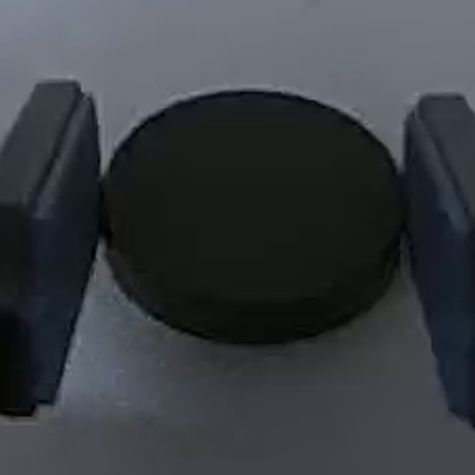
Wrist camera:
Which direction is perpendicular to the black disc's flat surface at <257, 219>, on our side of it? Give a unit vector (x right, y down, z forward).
x=-0.11, y=-0.49, z=-0.87

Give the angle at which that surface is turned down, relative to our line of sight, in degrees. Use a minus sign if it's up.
-30

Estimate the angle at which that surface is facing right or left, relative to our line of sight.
Left by 6°

